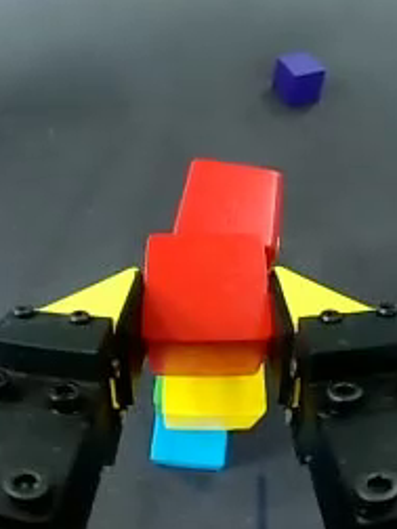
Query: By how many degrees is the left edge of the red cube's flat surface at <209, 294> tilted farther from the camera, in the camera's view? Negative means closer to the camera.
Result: 0
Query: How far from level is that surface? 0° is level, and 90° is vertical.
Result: 6°.
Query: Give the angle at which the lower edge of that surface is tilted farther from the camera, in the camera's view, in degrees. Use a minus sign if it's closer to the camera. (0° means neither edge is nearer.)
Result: -21
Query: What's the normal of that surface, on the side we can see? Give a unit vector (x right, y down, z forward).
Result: (-0.01, -0.42, -0.91)
